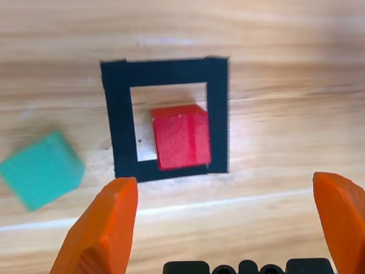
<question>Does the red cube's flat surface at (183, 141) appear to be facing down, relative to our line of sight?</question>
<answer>yes</answer>
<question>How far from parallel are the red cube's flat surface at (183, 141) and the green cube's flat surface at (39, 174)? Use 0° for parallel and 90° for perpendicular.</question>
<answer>2°</answer>
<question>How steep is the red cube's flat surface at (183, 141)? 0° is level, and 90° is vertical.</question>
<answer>2°</answer>
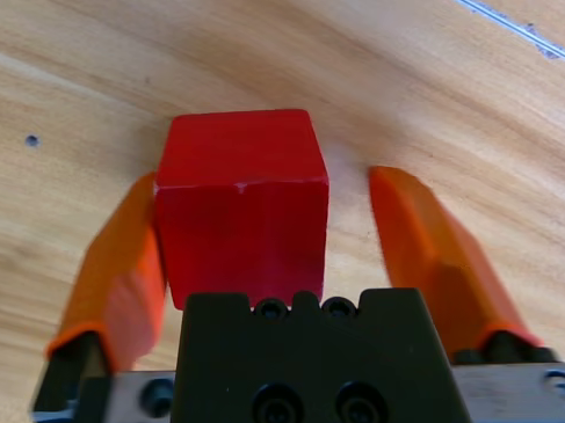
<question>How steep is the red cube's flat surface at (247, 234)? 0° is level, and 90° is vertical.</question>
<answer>2°</answer>
